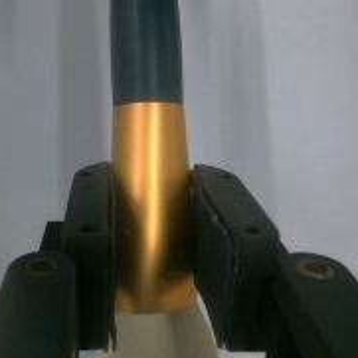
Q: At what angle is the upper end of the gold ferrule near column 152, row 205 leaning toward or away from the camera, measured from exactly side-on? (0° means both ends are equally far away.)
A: 4 deg toward the camera
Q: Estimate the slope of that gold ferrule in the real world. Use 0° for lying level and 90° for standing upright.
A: 8 deg
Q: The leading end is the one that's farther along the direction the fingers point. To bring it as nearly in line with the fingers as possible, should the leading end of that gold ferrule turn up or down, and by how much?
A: turn it 71 deg down
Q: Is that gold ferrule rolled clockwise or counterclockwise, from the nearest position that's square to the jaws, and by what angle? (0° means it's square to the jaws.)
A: 4 deg counterclockwise
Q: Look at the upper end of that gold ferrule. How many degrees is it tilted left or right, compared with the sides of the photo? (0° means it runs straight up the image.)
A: 4 deg left
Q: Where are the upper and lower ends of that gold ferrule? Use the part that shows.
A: column 145, row 102 and column 159, row 311
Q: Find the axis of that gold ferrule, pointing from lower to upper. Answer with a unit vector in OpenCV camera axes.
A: [-0.07, -1.00, 0.00]
